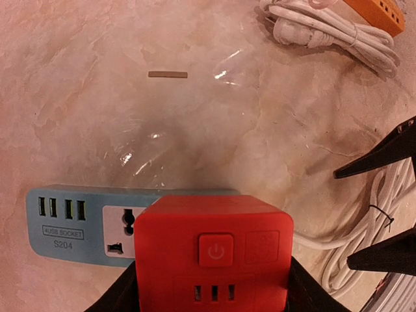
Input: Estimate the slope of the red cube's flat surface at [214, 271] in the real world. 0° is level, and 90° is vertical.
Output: 7°
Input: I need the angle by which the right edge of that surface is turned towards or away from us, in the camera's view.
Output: 4° away
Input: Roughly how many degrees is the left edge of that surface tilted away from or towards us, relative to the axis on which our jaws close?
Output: 3° towards
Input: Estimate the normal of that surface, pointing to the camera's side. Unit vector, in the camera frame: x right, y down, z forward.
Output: x=0.04, y=-0.09, z=-0.99
